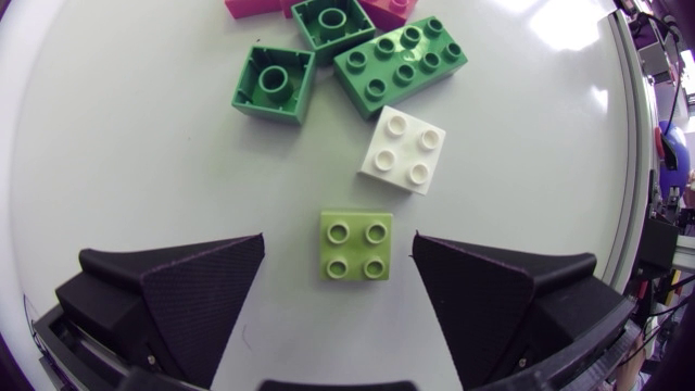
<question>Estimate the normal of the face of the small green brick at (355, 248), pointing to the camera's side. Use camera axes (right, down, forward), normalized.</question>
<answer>x=0.02, y=0.11, z=-0.99</answer>
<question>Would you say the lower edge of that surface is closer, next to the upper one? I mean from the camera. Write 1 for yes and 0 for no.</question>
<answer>0</answer>
